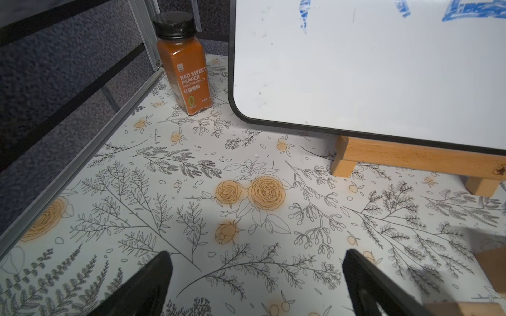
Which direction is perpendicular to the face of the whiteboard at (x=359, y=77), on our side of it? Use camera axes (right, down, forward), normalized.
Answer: x=-0.10, y=0.45, z=-0.89
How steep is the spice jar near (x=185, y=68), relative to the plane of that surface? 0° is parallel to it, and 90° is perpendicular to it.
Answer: 23 deg
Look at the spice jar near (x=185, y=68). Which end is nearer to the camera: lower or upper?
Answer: upper
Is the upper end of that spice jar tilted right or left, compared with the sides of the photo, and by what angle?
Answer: 15 deg left
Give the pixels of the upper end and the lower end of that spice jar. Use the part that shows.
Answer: (x=170, y=11) and (x=197, y=113)
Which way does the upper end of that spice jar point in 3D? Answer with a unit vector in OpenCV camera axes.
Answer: x=0.00, y=-0.65, z=-0.76
